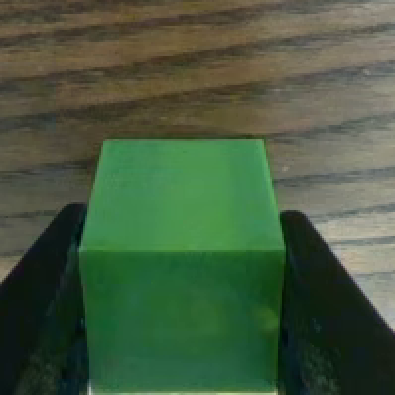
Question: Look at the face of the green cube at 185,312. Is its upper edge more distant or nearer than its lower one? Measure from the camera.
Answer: Nearer

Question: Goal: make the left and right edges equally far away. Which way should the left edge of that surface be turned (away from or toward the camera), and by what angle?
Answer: 0 degrees

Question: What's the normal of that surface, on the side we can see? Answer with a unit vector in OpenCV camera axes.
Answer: x=0.02, y=0.47, z=-0.88

